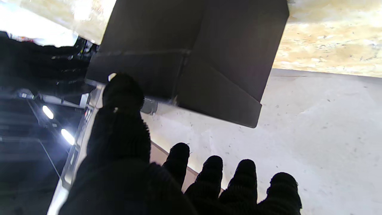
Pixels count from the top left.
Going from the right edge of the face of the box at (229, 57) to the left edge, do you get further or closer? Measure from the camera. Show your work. Normal (right, down, forward): [0.71, 0.14, -0.69]
Result: closer
